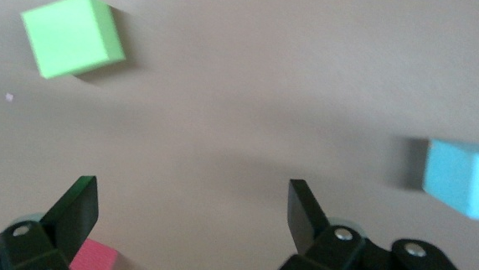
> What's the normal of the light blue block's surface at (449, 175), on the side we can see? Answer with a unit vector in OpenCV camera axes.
[-0.99, -0.11, -0.11]
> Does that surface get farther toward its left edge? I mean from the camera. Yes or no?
Yes.
